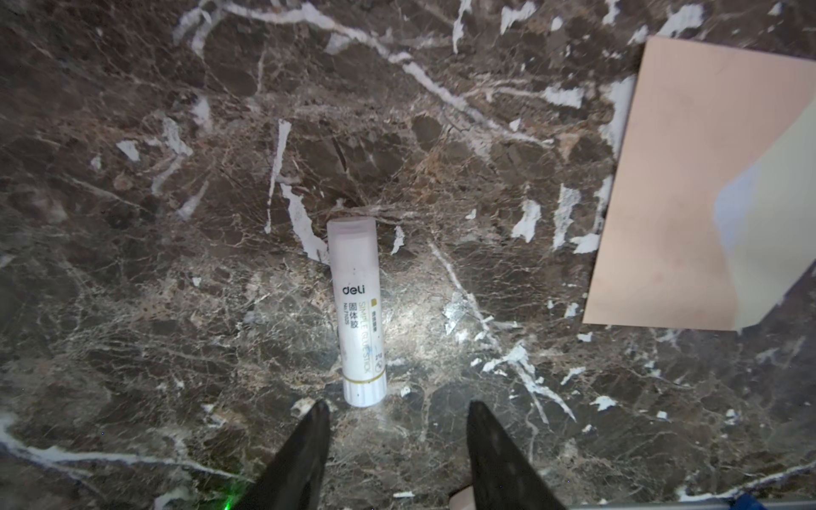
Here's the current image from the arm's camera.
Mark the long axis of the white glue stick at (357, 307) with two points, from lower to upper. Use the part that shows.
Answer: (365, 406) and (350, 217)
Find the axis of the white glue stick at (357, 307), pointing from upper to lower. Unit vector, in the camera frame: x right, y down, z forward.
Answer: [0.05, 0.98, 0.22]
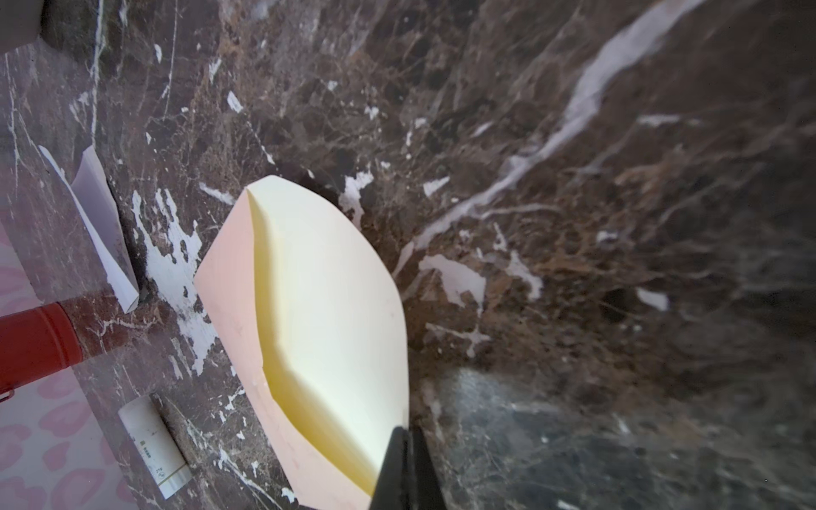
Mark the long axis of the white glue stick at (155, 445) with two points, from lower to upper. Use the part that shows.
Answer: (179, 489) and (131, 401)
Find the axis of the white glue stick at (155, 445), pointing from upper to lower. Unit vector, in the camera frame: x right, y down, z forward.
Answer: [0.59, 0.80, -0.09]
